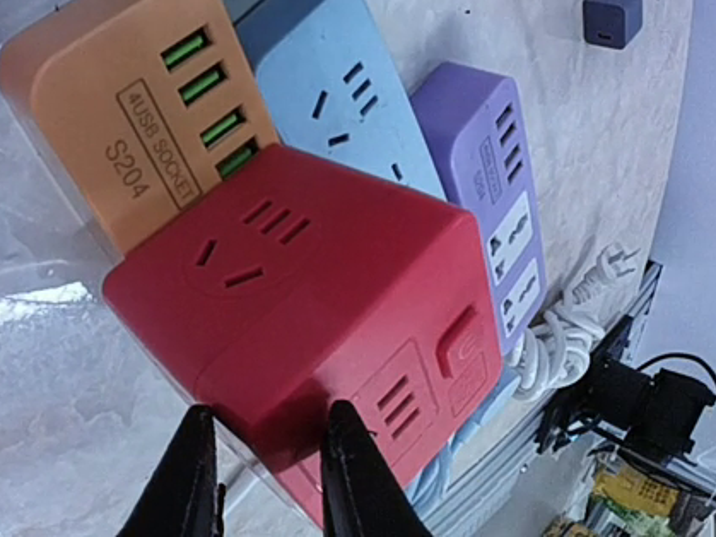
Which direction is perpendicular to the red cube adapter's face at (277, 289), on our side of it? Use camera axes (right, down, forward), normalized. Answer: (-0.25, -0.61, -0.75)
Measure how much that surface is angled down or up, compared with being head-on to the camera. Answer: Up by 38°
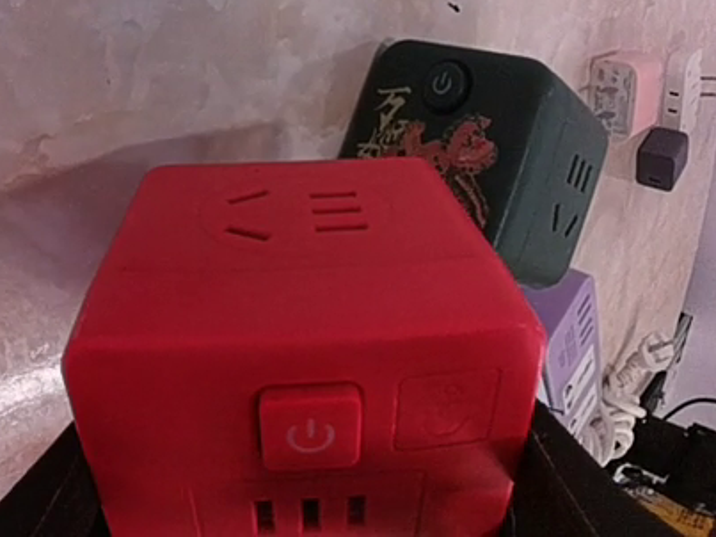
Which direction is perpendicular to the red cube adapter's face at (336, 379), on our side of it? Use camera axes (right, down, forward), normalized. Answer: (0.15, 0.47, -0.87)
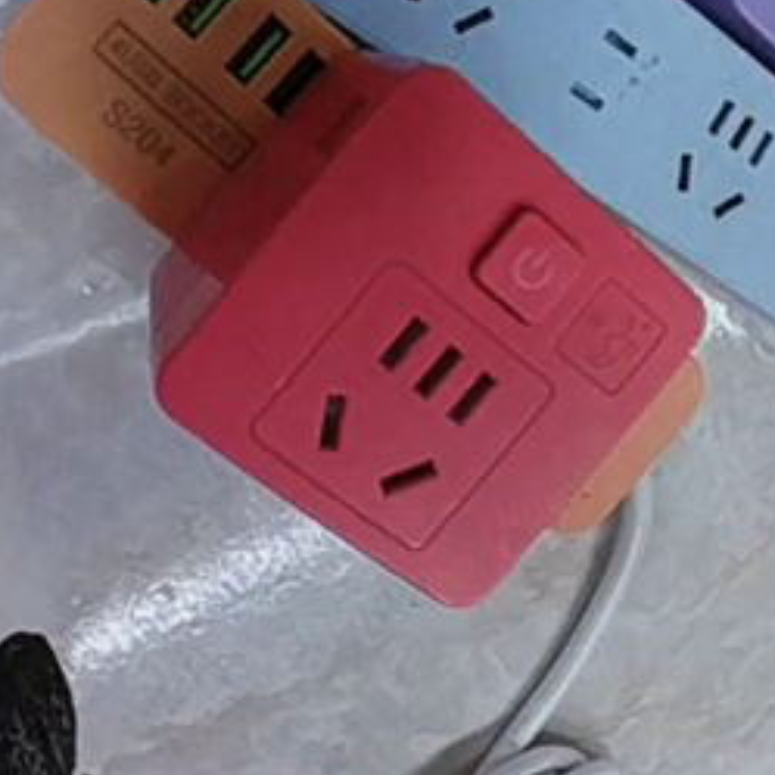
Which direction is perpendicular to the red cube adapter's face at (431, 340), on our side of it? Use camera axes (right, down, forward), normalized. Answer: (0.21, 0.32, -0.92)
